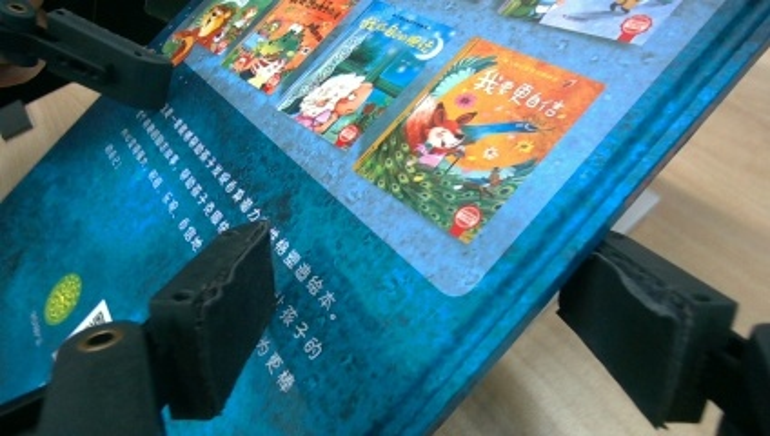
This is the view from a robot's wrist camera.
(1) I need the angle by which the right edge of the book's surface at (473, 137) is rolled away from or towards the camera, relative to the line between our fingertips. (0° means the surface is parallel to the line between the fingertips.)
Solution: 23 degrees towards
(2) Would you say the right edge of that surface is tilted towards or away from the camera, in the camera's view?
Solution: Towards
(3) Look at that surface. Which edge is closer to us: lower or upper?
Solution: Lower
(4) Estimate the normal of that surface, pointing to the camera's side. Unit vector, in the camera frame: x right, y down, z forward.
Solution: x=-0.38, y=-0.40, z=-0.83
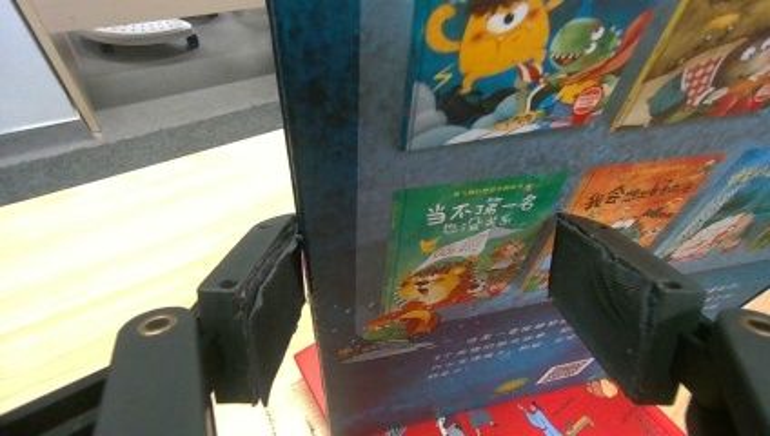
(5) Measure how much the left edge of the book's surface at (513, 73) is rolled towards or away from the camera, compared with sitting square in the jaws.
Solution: 13 degrees towards
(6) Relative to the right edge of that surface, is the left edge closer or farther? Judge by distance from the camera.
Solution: Closer
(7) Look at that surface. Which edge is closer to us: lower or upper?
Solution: Upper
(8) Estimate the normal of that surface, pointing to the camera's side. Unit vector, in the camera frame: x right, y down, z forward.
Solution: x=0.23, y=0.69, z=-0.69
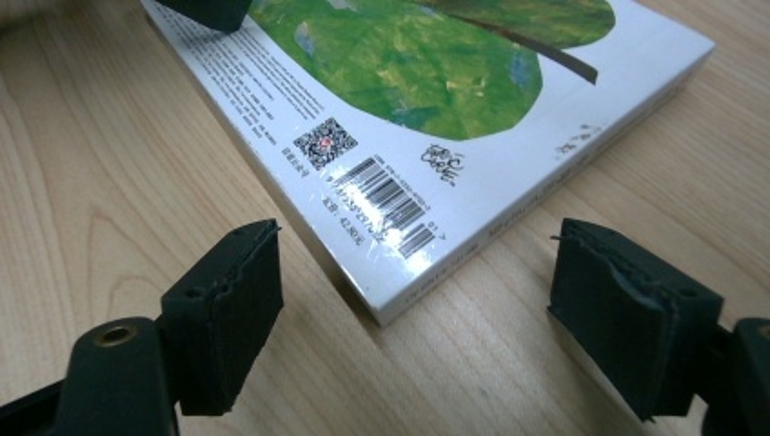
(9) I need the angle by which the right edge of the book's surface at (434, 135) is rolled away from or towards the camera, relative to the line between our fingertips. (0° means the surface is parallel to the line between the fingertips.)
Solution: 7 degrees towards
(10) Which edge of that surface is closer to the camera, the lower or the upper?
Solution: Lower
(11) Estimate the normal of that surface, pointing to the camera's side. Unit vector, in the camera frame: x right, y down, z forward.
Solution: x=-0.12, y=-0.46, z=-0.88
